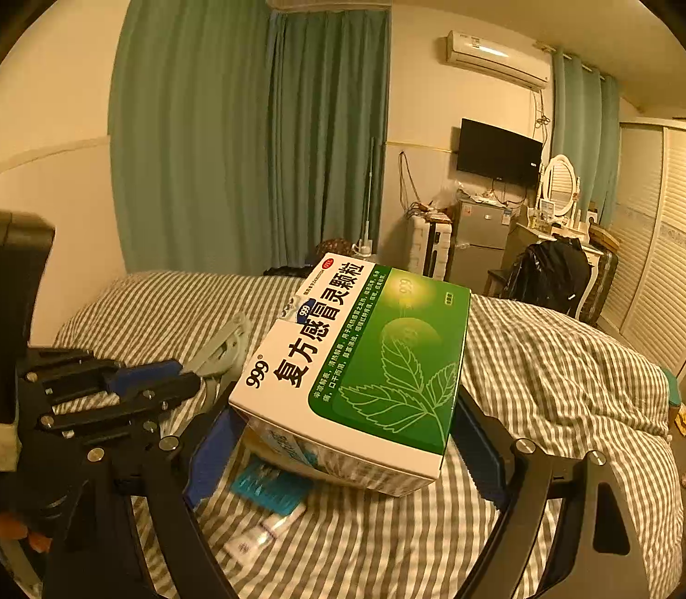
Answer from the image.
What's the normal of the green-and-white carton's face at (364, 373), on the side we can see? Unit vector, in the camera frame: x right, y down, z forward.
[-0.04, -0.66, -0.75]
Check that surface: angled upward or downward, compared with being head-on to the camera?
Up.
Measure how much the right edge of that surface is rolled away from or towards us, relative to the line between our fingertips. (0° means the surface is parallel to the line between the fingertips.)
Towards by 2°.
